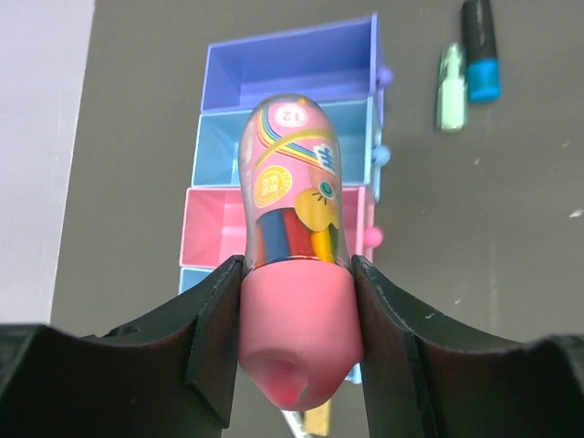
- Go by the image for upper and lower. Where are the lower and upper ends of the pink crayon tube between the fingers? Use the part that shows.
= (303, 410) and (283, 94)
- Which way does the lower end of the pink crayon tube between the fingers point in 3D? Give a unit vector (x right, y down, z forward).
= (0.06, 0.84, -0.53)
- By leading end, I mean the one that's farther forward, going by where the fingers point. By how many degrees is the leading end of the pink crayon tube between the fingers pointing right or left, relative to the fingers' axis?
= 4 deg left
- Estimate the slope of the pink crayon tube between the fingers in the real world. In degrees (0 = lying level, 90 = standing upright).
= 21 deg
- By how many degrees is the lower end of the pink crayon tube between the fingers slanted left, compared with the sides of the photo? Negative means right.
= -4
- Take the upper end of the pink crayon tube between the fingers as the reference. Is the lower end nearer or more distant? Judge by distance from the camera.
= nearer
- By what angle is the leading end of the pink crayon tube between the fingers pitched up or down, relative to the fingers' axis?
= 8 deg up
